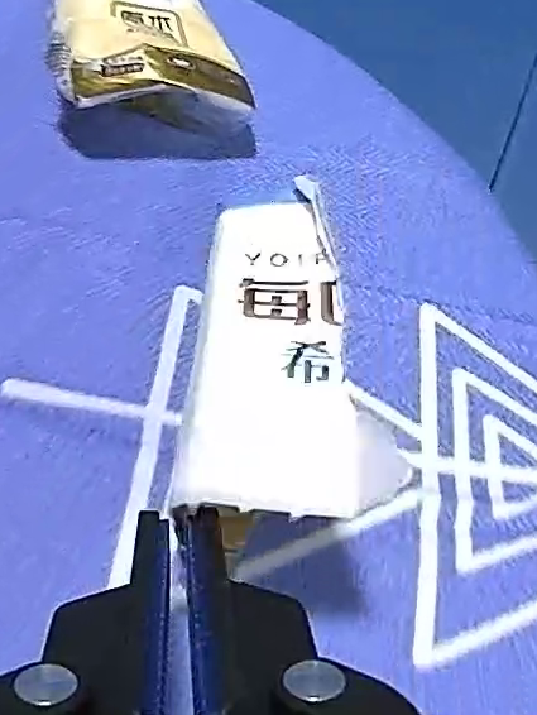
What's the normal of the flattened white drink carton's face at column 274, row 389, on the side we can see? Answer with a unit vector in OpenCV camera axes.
[-0.03, -0.65, -0.76]

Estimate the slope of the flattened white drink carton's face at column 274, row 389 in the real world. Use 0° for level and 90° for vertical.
10°.

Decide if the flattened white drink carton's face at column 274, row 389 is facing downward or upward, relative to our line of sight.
Upward.

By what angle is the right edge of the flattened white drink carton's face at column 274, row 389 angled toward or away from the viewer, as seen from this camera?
Toward the viewer by 2°.

